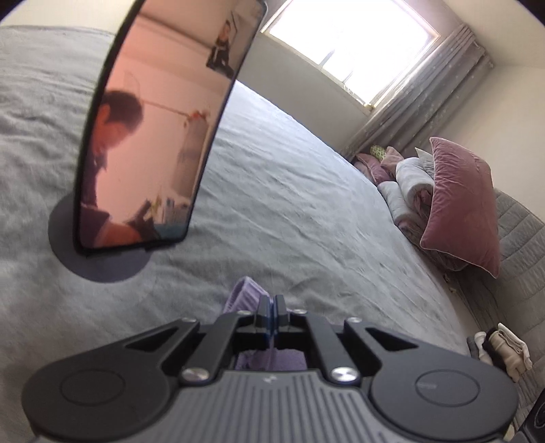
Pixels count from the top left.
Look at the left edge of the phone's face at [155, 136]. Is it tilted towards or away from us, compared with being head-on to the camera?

towards

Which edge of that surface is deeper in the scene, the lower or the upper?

the lower edge

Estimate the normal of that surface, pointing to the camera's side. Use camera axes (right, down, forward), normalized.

[0.79, 0.40, -0.47]

